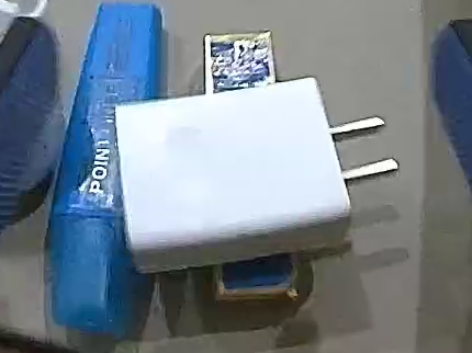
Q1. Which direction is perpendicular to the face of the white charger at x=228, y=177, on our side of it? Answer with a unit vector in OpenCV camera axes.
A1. (-0.01, -0.38, -0.93)

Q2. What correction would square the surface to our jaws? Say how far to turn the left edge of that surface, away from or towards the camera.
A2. turn it 1° towards the camera

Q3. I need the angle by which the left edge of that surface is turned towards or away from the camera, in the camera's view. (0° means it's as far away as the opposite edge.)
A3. 1° away

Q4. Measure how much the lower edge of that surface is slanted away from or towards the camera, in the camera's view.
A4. 22° towards

